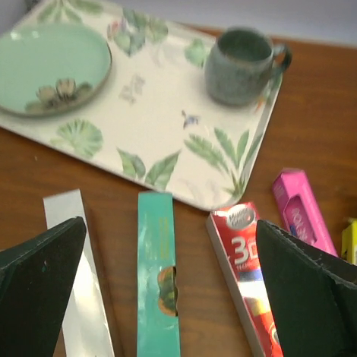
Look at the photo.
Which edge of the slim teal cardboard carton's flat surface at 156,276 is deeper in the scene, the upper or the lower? upper
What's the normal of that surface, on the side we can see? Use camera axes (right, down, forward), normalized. (0.03, -0.45, -0.89)
